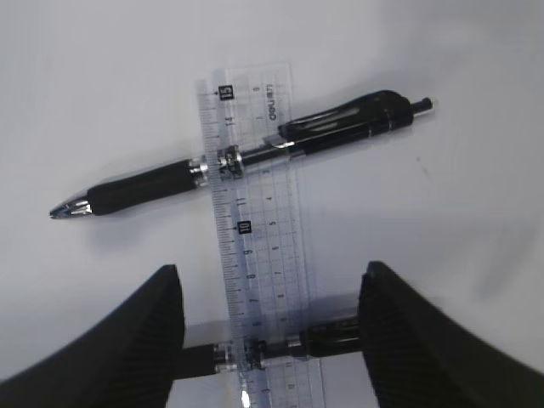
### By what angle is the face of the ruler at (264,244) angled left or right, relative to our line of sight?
4° right

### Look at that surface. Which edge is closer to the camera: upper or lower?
the upper edge

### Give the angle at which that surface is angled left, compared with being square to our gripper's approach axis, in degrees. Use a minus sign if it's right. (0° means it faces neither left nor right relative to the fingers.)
-4

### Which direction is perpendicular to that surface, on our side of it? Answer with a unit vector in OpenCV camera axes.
x=0.08, y=0.22, z=-0.97

